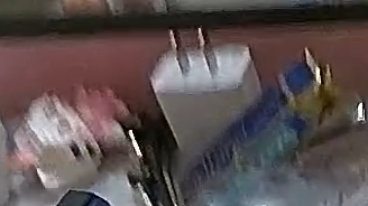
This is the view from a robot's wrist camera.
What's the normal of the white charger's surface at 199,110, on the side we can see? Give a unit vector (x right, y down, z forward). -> x=-0.28, y=0.60, z=-0.75
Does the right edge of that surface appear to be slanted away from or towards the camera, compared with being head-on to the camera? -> towards
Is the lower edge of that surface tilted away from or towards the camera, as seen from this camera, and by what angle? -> 39° away
